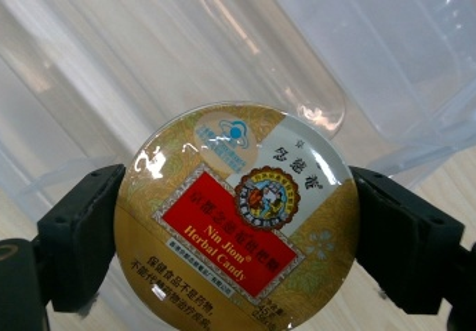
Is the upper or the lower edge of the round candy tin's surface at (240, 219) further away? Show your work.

Normal (right, down, forward): x=0.14, y=0.11, z=-0.98
Result: Lower.

